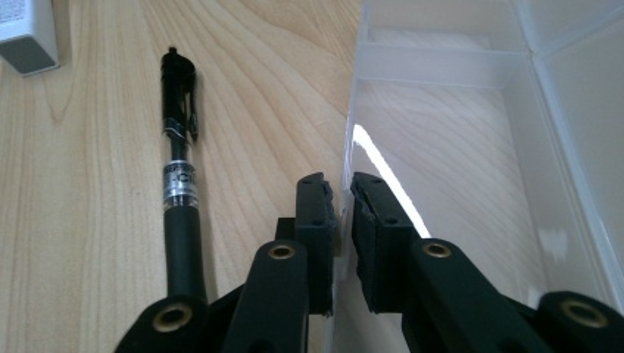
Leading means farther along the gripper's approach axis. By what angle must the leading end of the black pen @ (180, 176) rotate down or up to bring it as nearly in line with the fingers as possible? Turn it down by 39 degrees
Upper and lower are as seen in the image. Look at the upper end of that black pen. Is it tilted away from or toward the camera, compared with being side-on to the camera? Away from the camera
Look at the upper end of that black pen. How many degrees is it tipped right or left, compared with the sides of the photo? Left by 1 degree
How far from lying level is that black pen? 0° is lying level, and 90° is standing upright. 1 degree
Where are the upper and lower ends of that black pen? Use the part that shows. (179, 48) and (182, 302)
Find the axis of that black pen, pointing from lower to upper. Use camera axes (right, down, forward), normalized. [-0.23, -0.81, 0.54]
